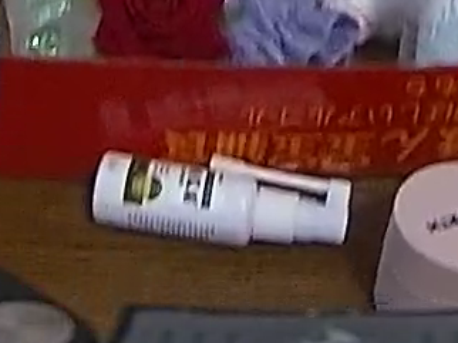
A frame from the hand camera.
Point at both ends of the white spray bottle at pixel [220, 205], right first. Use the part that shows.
[350, 213] and [90, 192]

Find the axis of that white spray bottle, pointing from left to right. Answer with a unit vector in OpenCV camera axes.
x=0.99, y=0.08, z=0.09

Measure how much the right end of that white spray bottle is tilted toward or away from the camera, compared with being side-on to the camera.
away by 5°

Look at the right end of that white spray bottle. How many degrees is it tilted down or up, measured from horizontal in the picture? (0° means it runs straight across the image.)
down by 5°

